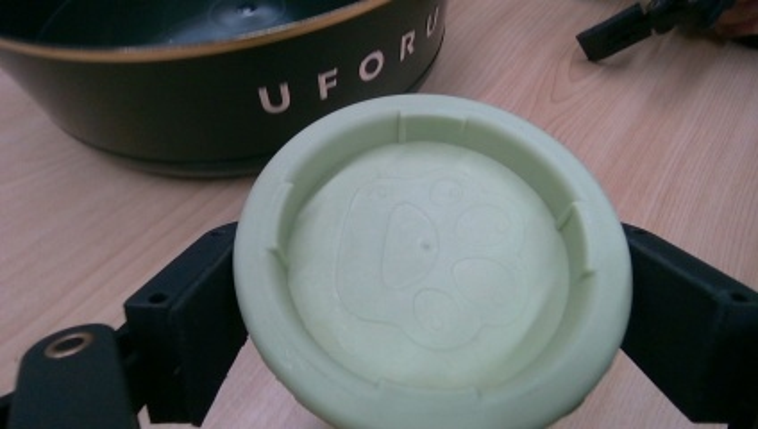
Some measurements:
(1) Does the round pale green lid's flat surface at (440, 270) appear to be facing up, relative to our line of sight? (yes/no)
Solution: yes
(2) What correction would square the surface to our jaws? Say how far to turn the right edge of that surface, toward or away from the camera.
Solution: 0 degrees
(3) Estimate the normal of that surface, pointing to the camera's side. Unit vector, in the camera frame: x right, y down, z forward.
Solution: (0.00, -0.46, -0.89)
